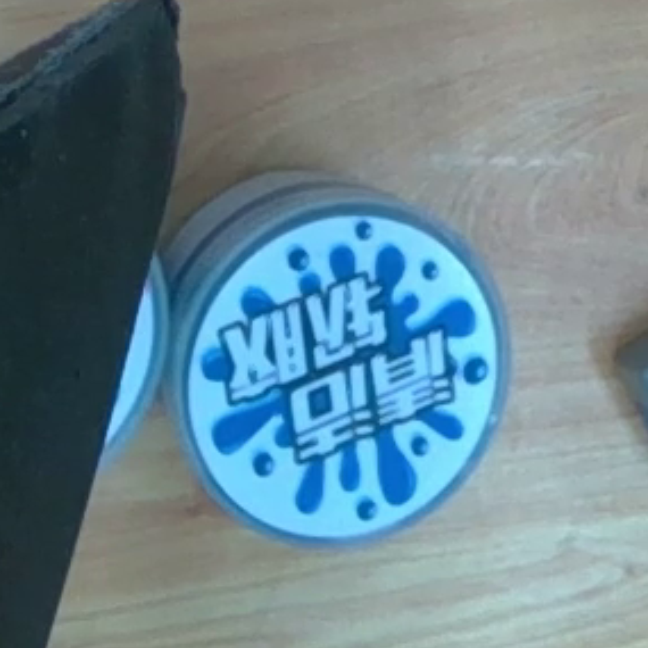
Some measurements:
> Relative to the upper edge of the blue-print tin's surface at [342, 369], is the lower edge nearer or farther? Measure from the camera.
Farther.
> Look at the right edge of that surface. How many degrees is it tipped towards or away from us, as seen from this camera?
Away by 13 deg.
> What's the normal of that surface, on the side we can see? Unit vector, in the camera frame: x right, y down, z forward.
(0.21, 0.15, -0.97)
